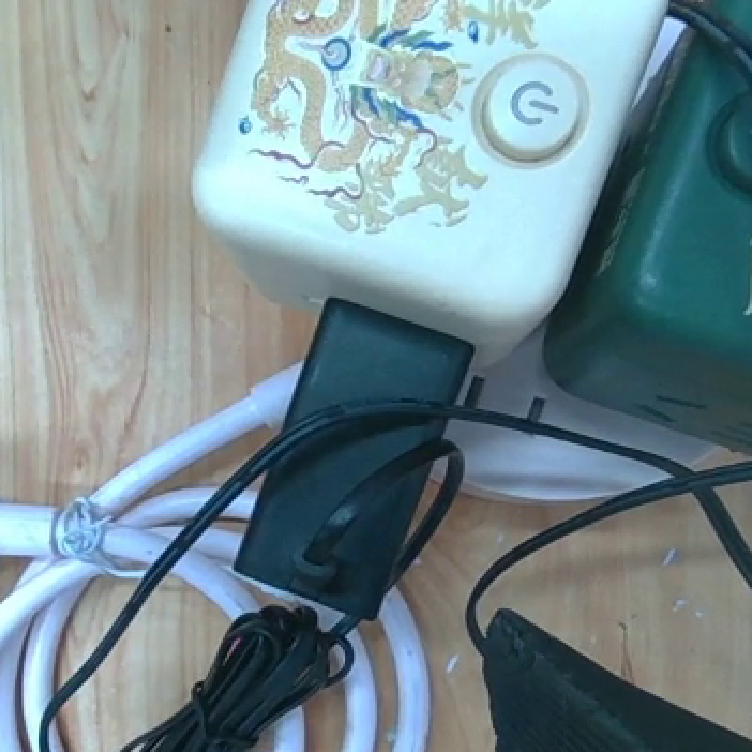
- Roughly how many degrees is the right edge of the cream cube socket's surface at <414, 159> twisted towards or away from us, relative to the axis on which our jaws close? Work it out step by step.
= Normal (right, down, forward): [-0.02, -0.08, -1.00]
Line between the fingertips: [0.99, 0.01, 0.12]
Result: 8° towards
